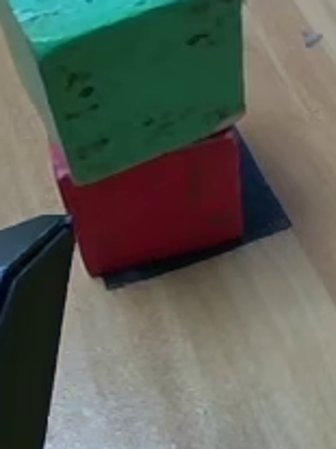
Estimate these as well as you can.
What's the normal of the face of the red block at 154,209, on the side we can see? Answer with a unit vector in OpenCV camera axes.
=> [0.23, 0.76, -0.61]
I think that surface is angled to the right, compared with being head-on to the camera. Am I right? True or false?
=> true
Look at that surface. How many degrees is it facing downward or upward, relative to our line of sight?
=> down by 50 degrees
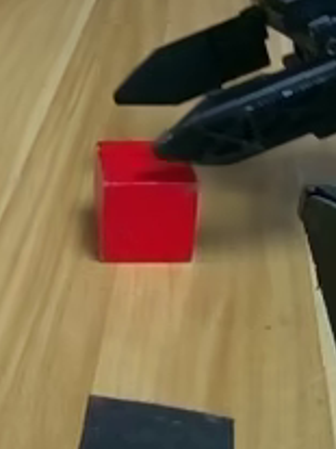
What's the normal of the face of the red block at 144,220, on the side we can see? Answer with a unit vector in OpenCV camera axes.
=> [0.17, 0.51, -0.84]
